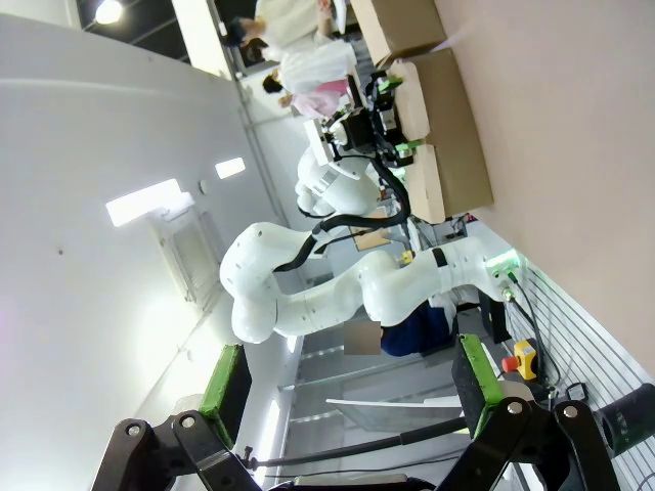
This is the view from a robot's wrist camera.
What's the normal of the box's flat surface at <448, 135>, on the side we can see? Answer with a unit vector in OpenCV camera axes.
x=-0.03, y=0.30, z=-0.95
